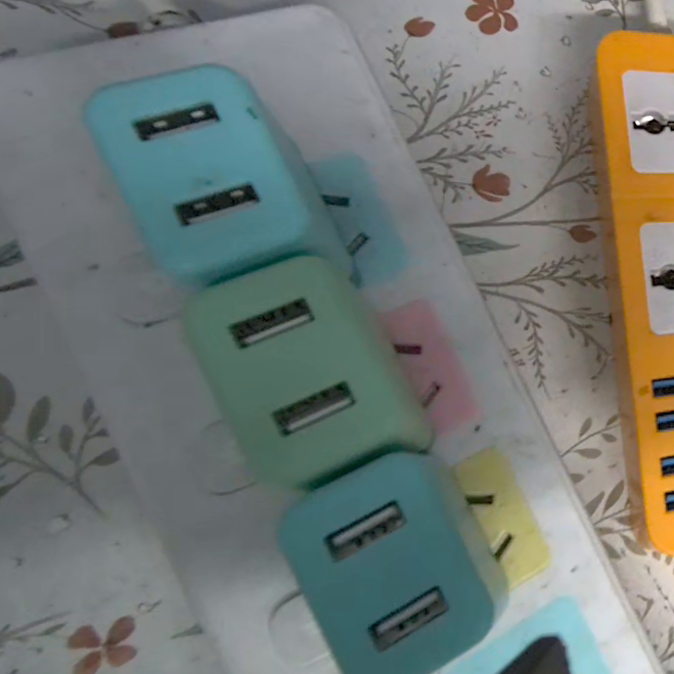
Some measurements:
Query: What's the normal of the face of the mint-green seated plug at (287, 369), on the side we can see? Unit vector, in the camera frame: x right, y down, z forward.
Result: [-0.22, -0.20, -0.96]
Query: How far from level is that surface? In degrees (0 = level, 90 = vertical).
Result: 1°.
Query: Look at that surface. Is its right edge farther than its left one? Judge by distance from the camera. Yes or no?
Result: No.
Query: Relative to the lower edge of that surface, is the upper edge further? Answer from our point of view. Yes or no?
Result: Yes.
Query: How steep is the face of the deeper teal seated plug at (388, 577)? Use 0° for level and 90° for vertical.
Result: 1°.
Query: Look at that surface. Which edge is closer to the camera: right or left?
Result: The right edge.
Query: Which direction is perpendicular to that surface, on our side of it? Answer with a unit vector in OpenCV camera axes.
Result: [-0.21, -0.18, -0.96]
